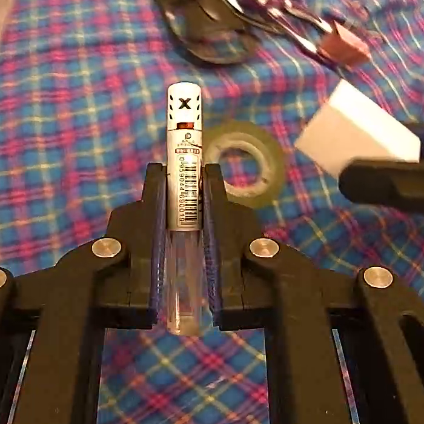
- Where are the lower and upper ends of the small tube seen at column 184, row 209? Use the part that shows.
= column 185, row 335 and column 183, row 82
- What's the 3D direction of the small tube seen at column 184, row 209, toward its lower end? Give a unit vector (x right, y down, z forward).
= [0.02, 1.00, 0.09]
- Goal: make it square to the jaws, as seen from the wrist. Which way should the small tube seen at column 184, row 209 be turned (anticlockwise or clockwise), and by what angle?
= turn it 1° clockwise
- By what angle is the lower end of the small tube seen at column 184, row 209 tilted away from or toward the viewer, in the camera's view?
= 6° away
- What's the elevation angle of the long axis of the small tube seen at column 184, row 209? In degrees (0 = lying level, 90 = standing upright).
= 22°
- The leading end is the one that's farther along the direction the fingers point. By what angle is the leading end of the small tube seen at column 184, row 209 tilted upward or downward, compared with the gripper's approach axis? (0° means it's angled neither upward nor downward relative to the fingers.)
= 60° up
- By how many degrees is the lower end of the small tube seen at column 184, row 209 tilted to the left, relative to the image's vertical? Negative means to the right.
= -1
